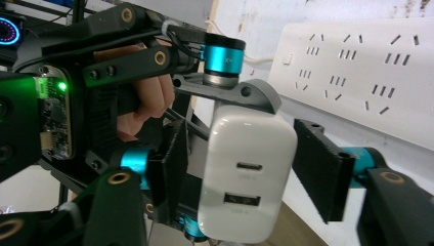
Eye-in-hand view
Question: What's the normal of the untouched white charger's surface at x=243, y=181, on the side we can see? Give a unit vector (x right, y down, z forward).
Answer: (-0.08, 0.31, -0.95)

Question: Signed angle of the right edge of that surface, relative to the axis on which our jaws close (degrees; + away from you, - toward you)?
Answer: -5

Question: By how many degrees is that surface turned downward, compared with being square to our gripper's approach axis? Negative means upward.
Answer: 0

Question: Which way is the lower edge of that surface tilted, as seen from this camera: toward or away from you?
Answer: away from me

